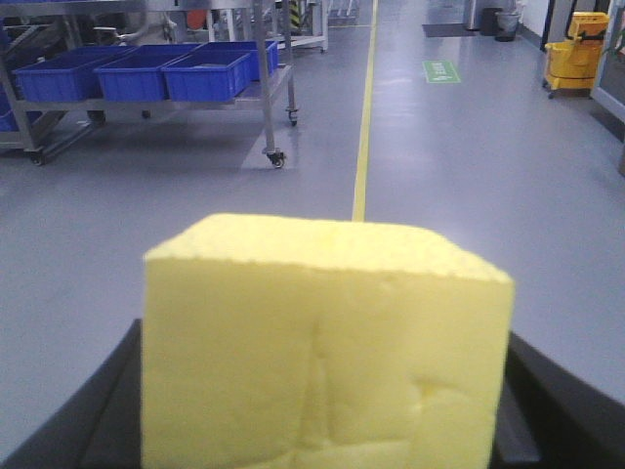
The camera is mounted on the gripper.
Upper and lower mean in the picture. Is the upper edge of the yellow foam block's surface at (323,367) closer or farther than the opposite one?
Closer
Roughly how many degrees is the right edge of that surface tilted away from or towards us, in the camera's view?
Away by 5°
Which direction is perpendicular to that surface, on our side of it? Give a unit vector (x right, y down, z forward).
[0.05, 0.16, -0.99]
